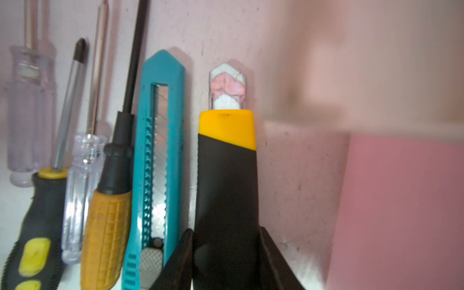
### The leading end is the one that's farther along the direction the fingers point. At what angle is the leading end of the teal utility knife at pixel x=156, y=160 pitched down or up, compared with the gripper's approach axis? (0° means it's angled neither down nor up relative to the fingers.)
Up by 66 deg

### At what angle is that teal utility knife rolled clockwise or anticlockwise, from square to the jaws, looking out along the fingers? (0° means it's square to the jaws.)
Clockwise by 6 deg

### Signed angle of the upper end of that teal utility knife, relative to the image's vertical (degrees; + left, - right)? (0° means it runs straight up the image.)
-4

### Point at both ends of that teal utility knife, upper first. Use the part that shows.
x=163, y=50 and x=148, y=288

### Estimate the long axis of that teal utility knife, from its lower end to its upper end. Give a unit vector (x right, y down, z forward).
x=0.09, y=-0.99, z=-0.05

